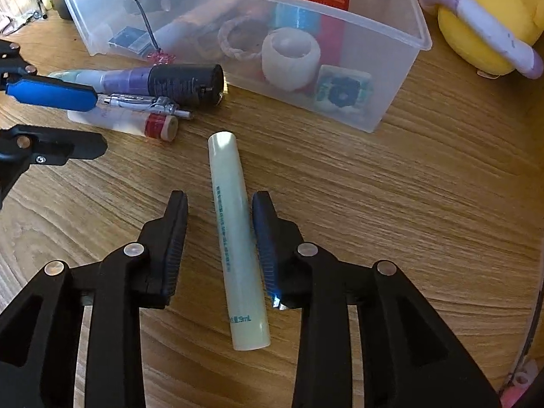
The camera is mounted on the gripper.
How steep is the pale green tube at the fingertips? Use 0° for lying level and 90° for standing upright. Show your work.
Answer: Ends: upper (x=220, y=132); lower (x=253, y=349)
Axis, lower to upper (right, down, forward): (-0.21, -0.92, 0.32)
Up: (0.09, -0.37, -0.93)
Result: 2°
